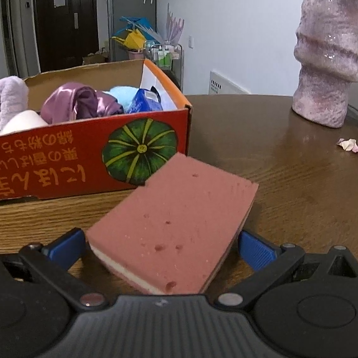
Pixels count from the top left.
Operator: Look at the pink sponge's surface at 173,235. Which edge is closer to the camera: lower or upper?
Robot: Lower
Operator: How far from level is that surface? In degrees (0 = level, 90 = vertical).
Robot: 0 degrees
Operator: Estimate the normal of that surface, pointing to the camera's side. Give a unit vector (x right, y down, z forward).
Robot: x=0.06, y=-0.78, z=-0.62
